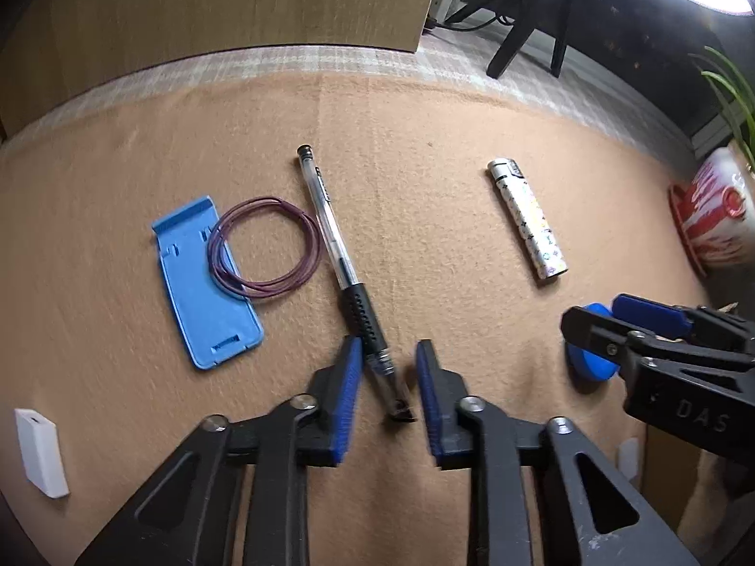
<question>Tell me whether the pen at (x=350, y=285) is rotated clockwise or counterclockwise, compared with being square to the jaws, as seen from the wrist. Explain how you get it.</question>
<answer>Ends: upper (x=302, y=145); lower (x=406, y=423)
Axis, lower to upper (right, down, forward): x=-0.36, y=-0.91, z=0.22
Fingers: x=0.02, y=-0.31, z=0.95
Result: CCW</answer>
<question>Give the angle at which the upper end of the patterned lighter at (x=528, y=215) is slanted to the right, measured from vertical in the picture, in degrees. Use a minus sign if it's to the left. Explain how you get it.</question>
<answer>Ends: upper (x=497, y=157); lower (x=555, y=276)
Result: -26</answer>
